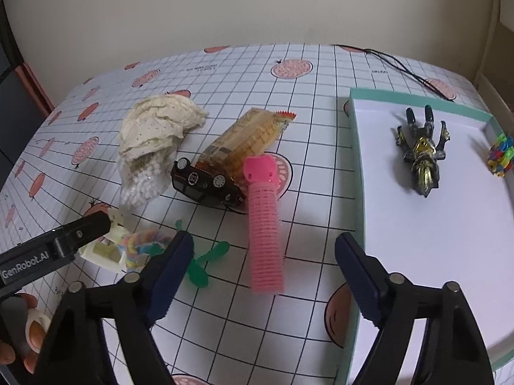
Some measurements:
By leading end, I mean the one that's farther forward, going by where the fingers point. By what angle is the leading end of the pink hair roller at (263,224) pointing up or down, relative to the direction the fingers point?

42 degrees up

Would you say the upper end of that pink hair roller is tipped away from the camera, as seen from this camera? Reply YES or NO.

YES

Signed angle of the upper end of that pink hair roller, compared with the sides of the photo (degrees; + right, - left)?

-3

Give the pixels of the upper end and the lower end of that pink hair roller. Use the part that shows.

(260,154) and (267,295)

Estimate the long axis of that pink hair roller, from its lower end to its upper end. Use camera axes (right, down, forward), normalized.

x=-0.03, y=-0.88, z=0.47

